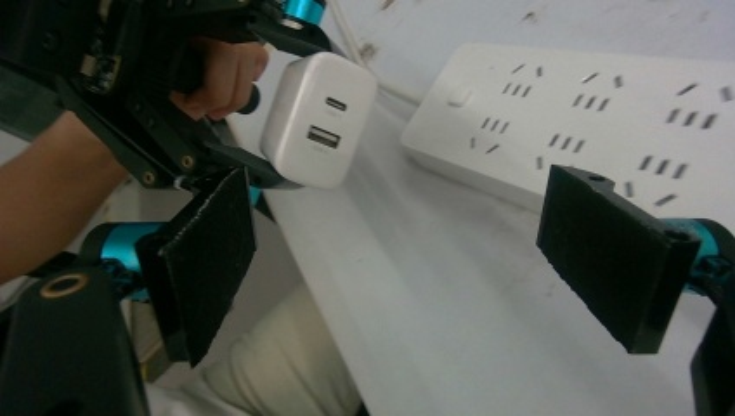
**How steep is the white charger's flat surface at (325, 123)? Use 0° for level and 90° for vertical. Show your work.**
Normal (right, down, forward): (0.29, 0.23, -0.93)
Up: (-0.55, -0.41, -0.73)
Result: 65°

